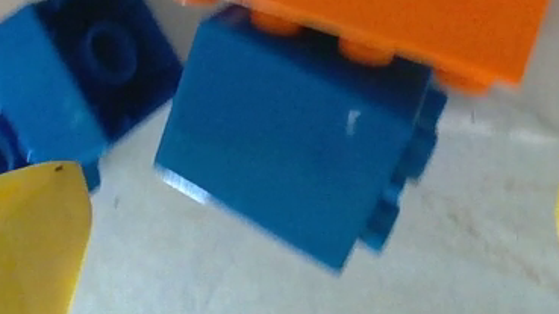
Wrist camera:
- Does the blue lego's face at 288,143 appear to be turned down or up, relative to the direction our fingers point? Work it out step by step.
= Normal (right, down, forward): x=-0.34, y=0.48, z=-0.81
Fingers: x=0.05, y=-0.69, z=0.72
Result: Up
